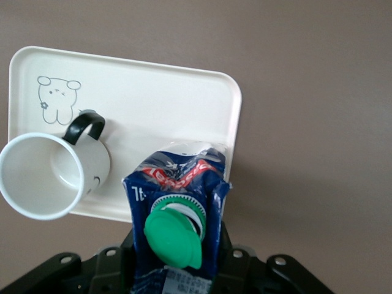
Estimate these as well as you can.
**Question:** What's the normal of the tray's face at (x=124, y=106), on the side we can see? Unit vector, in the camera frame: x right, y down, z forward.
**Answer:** [-0.04, 0.12, -0.99]

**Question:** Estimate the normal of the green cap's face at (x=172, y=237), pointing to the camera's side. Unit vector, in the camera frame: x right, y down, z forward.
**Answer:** [-0.31, 0.18, -0.93]

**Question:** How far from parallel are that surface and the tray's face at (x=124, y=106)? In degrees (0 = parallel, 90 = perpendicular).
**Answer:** 16°.

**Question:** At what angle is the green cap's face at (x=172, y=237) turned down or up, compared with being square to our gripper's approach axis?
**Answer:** 4° down.

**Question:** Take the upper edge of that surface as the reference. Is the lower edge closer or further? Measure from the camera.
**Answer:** Further.

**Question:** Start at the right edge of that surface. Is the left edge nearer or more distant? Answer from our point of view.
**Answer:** More distant.

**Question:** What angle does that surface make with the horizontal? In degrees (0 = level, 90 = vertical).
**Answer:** 16°.

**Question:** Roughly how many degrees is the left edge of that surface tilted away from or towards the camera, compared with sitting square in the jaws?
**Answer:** 18° away from the camera.

